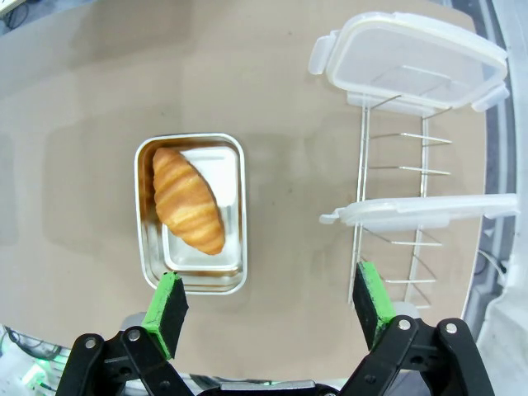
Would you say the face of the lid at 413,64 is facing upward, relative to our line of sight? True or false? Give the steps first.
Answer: Normal (right, down, forward): (-0.07, 1.00, -0.06)
Result: false
